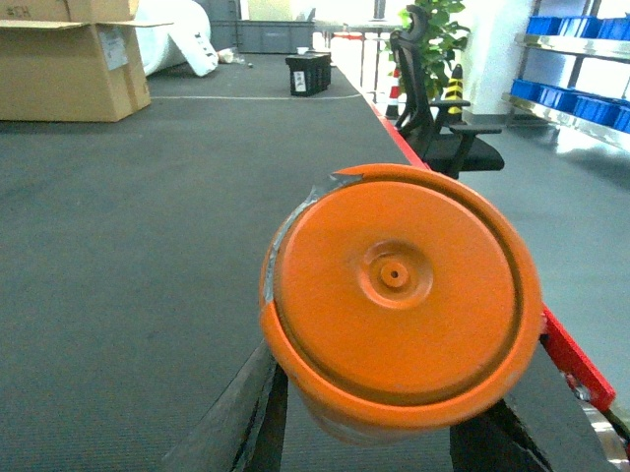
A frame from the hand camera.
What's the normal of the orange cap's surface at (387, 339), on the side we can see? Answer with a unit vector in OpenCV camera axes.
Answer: x=-0.06, y=-0.20, z=-0.98
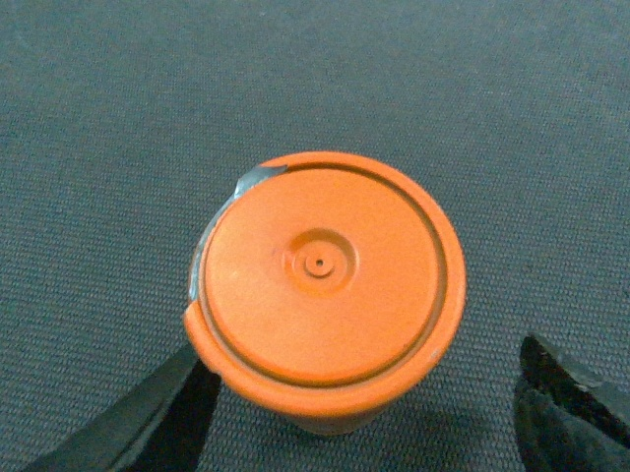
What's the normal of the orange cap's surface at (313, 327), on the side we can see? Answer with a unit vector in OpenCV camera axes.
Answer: x=-0.06, y=-0.42, z=-0.90
